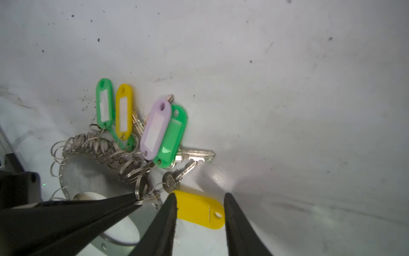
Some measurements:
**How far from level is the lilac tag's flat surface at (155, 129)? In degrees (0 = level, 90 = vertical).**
4°

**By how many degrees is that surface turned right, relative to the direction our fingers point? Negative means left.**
-28

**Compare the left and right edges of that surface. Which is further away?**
left

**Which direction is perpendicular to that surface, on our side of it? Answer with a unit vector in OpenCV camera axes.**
x=-0.39, y=0.07, z=-0.92

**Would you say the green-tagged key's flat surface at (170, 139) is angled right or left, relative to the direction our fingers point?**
left

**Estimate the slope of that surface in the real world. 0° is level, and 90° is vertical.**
5°

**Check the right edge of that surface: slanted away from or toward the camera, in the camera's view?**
toward

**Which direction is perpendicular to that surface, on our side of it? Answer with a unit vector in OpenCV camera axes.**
x=-0.36, y=0.06, z=-0.93

